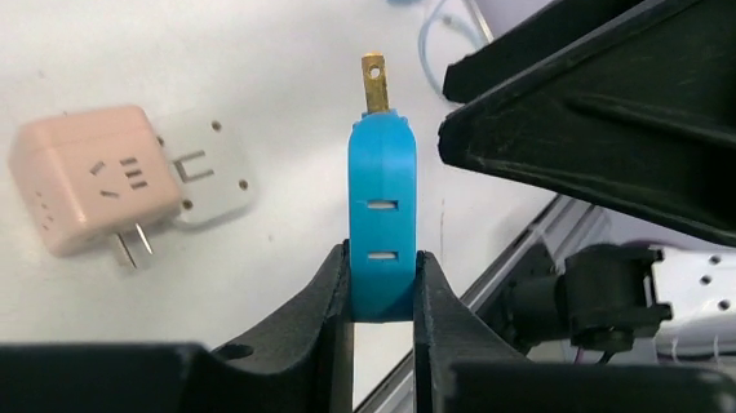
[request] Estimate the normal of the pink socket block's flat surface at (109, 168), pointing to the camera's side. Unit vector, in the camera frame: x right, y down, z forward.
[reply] x=0.61, y=-0.26, z=-0.75
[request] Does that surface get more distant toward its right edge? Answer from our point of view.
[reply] yes
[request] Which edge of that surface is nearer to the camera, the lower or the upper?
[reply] lower
